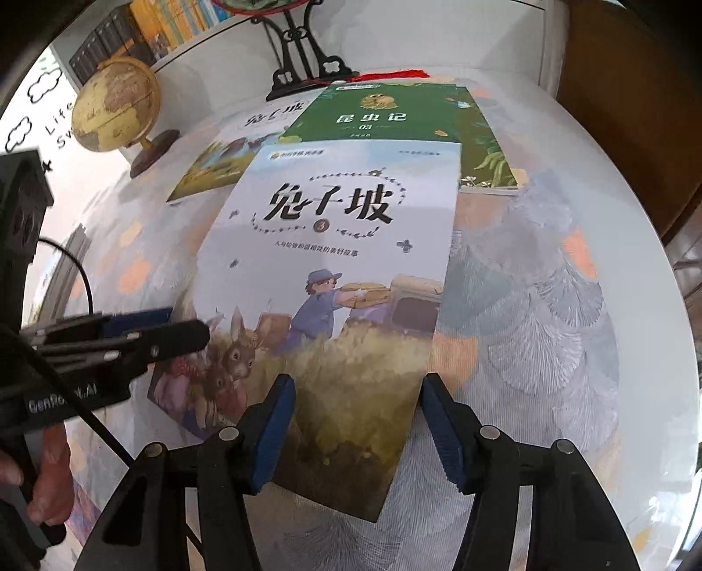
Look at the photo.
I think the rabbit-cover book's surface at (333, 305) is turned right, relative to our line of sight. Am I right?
No.
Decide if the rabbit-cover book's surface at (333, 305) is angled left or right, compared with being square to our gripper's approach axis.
Left.
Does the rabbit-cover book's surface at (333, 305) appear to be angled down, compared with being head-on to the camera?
No.
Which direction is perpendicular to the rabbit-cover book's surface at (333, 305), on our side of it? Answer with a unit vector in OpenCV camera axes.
x=-0.19, y=-0.44, z=-0.88
